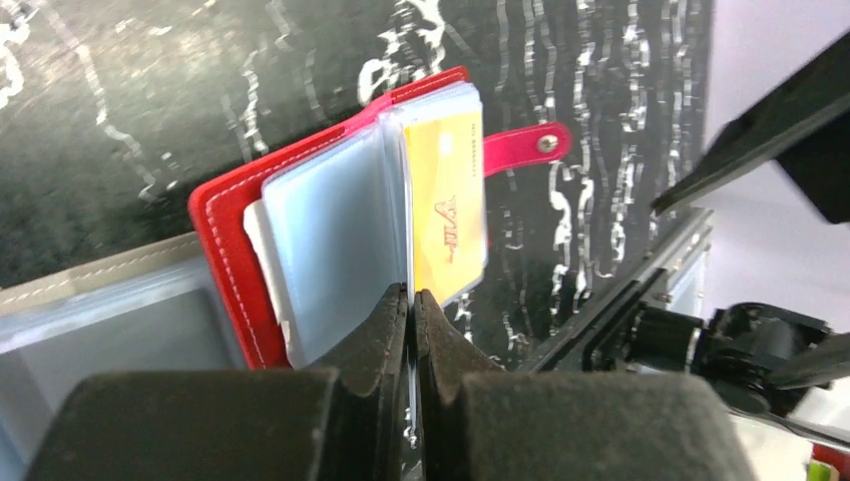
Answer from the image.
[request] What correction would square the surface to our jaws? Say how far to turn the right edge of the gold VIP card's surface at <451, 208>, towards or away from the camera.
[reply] turn it 48° towards the camera
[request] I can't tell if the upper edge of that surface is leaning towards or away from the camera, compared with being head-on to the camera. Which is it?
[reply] towards
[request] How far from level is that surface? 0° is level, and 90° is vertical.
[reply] 5°
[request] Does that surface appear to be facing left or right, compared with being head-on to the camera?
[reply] right
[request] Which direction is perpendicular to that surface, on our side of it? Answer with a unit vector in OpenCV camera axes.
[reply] (0.75, 0.20, -0.63)
